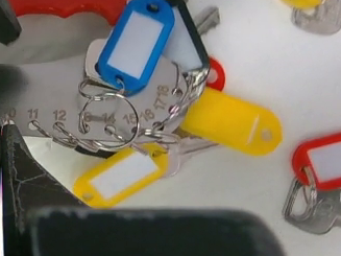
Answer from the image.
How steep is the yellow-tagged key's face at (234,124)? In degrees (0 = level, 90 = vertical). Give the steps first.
Normal (right, down, forward): (0.28, 0.07, -0.96)
Up: (0.17, 0.10, -0.98)
Result: 7°
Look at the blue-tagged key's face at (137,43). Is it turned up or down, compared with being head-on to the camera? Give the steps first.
Normal (right, down, forward): (0.27, -0.25, -0.93)
Result: up
